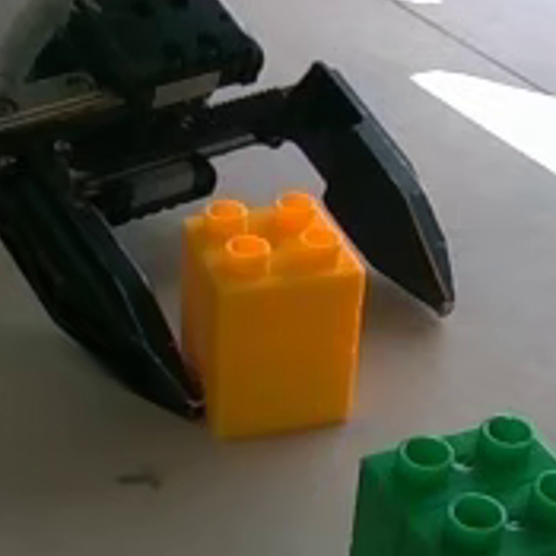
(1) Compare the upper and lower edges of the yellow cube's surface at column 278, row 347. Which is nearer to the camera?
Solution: The upper edge
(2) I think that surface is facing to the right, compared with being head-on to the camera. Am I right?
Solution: Yes
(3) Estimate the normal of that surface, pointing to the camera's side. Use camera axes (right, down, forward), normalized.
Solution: [0.27, 0.48, -0.83]
